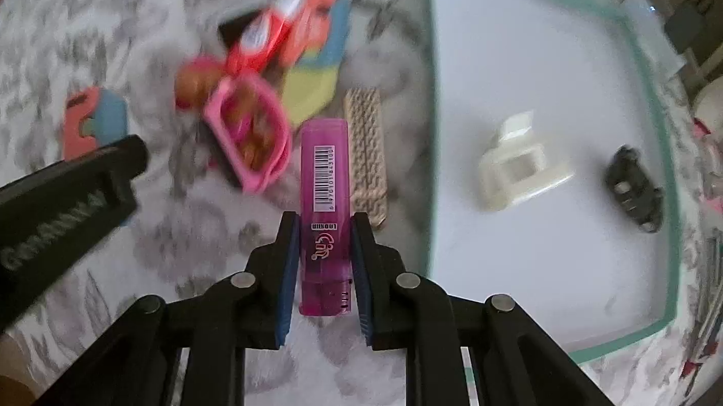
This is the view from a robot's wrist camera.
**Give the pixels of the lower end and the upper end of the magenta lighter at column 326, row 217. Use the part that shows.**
column 326, row 315 and column 325, row 118

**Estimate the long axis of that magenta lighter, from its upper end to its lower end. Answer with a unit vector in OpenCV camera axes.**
x=0.02, y=1.00, z=0.01

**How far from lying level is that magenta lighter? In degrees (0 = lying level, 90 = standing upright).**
11 degrees

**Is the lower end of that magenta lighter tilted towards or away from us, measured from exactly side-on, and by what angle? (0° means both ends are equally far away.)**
3 degrees away

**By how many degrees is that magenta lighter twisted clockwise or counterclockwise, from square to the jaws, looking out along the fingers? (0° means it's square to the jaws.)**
1 degree CCW

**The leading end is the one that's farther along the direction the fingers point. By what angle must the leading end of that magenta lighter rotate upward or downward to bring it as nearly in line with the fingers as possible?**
turn it 64 degrees down

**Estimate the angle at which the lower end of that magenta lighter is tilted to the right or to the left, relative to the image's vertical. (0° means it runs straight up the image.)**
1 degree right

